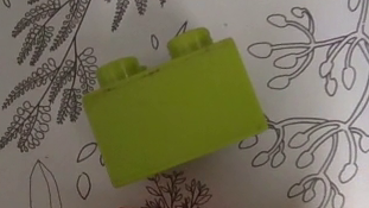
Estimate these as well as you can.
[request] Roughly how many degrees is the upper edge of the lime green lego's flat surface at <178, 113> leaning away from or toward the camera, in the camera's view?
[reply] 0 degrees.
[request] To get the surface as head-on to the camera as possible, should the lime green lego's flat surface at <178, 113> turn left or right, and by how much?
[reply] Turn it 3 degrees right.
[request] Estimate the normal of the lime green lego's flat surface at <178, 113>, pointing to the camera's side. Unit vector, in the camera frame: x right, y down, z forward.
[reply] (-0.03, -0.02, -1.00)
